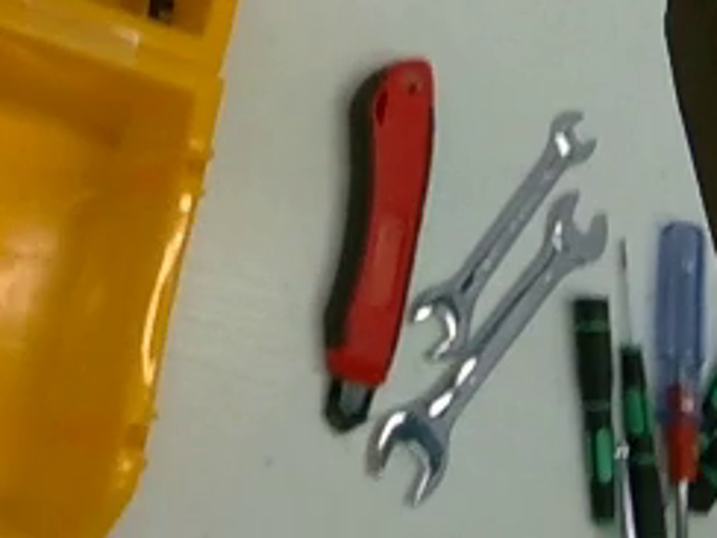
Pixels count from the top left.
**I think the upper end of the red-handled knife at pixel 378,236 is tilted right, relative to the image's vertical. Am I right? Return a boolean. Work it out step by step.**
Ends: upper 408,58; lower 344,431
Result: true

